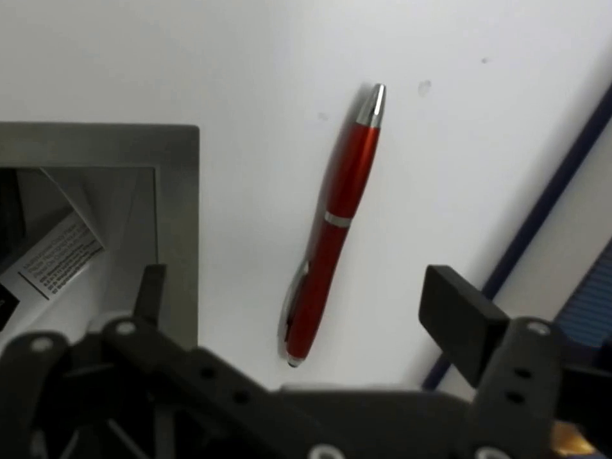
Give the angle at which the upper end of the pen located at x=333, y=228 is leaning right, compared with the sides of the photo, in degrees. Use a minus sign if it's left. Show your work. Ends: upper x=381, y=83; lower x=288, y=365
Result: 18
